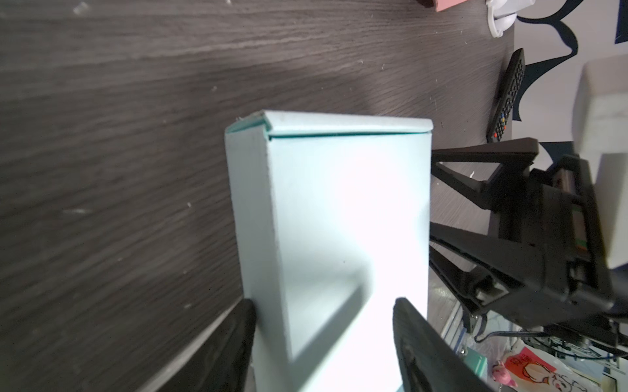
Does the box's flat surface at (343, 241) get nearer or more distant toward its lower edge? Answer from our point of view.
More distant.
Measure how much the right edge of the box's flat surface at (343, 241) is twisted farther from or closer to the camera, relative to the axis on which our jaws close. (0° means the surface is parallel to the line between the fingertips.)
Farther by 37°.
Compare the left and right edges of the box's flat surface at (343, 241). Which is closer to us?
Left.
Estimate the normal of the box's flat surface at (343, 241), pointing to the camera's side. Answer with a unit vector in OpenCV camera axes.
[0.58, 0.11, -0.81]
